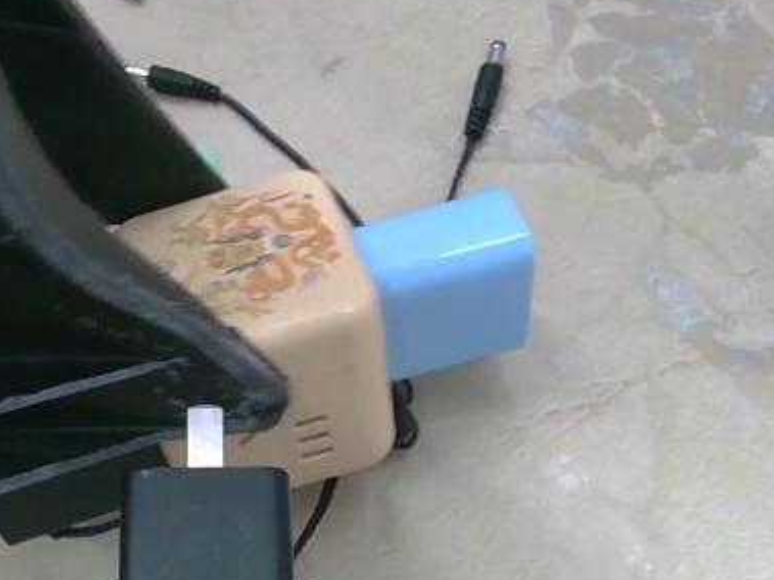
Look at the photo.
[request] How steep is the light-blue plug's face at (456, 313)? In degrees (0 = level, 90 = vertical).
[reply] 68°
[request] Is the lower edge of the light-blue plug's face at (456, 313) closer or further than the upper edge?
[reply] Further
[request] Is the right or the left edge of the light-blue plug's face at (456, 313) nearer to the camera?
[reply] The left edge
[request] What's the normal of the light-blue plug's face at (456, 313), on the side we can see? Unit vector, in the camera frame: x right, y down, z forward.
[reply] [0.31, 0.59, -0.75]
